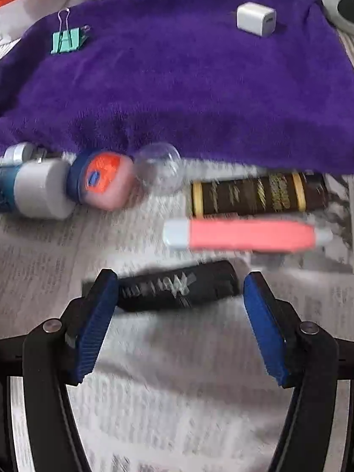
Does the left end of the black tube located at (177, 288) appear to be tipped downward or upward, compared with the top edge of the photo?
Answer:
downward
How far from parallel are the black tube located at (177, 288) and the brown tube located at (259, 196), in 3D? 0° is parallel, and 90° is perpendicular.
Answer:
8 degrees
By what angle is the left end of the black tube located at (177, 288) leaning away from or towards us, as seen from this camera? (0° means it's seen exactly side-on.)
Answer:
away from us by 9 degrees
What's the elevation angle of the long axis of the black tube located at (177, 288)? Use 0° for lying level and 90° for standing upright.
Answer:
1 degree
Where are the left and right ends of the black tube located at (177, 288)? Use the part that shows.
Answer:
(116, 298) and (237, 276)
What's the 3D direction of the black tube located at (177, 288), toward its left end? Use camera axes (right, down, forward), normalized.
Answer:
x=-0.97, y=0.21, z=0.10
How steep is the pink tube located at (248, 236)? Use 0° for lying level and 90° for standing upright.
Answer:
0 degrees
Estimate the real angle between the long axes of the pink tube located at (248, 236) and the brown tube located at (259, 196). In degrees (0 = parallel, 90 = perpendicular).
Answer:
5 degrees
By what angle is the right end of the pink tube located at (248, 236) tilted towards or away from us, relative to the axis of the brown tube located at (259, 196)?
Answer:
towards us by 1 degree
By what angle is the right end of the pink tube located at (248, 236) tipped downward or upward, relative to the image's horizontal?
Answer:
0 degrees
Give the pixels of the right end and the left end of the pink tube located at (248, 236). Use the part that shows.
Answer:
(333, 235) and (162, 234)
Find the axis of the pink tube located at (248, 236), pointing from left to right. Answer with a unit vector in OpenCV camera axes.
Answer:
x=0.99, y=0.02, z=-0.16
